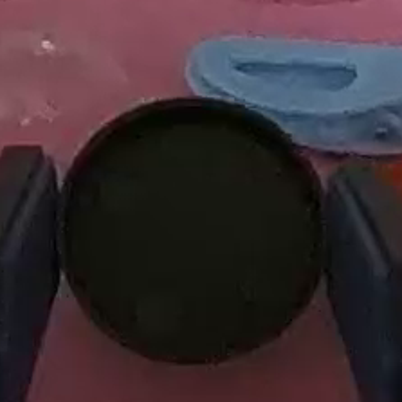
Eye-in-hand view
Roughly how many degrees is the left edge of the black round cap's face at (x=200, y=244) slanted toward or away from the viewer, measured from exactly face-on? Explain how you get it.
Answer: Normal (right, down, forward): x=-0.06, y=0.06, z=-1.00
Result: away by 4 degrees
